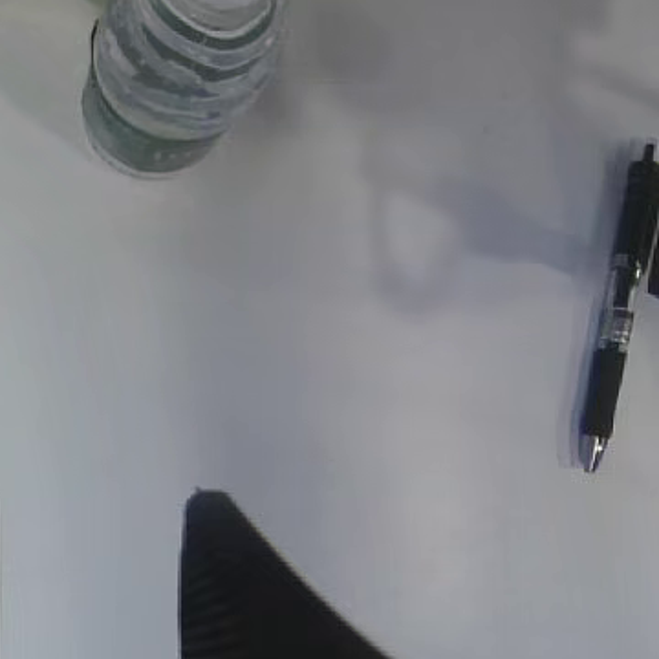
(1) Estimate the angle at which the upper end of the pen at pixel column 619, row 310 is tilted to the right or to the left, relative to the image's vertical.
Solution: Right by 12 degrees
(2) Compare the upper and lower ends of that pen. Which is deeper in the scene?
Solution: Upper
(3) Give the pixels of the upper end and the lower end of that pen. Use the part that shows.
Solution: column 654, row 143 and column 586, row 470
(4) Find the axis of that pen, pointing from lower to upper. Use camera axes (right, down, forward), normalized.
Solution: x=0.20, y=-0.98, z=0.08
